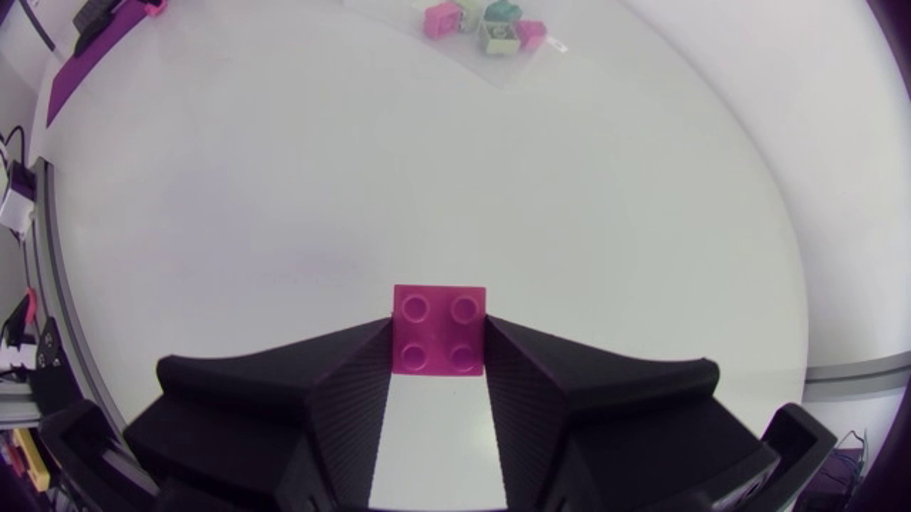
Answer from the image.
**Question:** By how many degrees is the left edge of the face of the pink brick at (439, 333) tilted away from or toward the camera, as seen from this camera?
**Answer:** 0°.

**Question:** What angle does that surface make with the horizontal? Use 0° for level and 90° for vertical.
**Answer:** 9°.

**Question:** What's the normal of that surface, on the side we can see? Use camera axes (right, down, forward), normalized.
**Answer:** [0.05, -0.12, -0.99]

